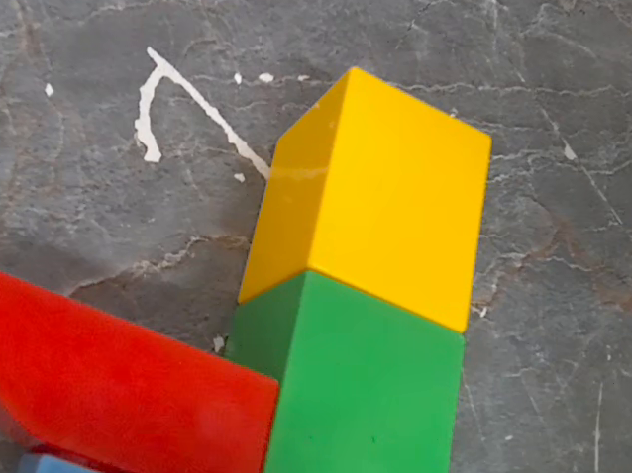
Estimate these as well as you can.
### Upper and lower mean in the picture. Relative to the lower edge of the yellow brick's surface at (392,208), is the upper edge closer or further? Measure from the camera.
Further.

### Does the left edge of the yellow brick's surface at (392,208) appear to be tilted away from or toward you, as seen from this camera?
Toward.

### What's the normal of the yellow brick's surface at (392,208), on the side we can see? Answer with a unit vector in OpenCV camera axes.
[0.47, -0.27, -0.84]

